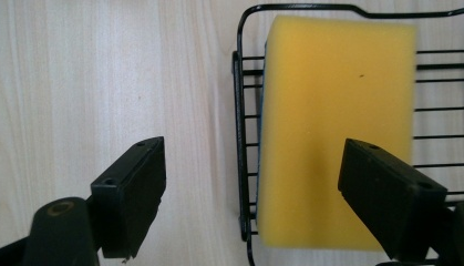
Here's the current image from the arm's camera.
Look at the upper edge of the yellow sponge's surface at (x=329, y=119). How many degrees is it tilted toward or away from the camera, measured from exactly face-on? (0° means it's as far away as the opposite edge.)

3° away from the camera

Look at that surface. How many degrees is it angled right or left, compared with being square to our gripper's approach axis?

2° right

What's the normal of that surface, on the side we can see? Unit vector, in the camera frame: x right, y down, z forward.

[0.05, 0.00, -1.00]

